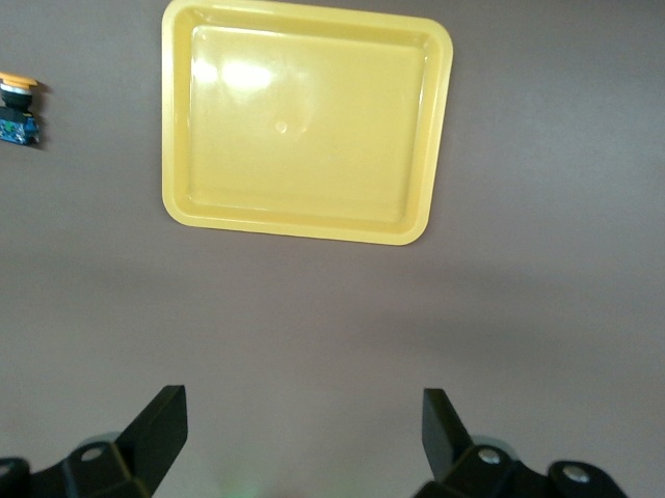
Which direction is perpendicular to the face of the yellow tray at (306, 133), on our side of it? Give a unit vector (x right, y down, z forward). [0.00, 0.24, -0.97]
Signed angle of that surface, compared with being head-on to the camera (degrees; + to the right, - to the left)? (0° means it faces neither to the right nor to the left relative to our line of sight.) -4
